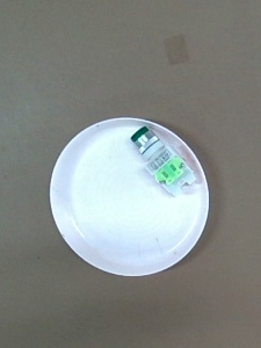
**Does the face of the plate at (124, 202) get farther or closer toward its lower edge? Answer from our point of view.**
farther

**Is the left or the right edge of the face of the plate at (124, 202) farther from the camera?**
left

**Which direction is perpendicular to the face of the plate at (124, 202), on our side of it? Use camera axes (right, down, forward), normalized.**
[-0.27, 0.08, -0.96]

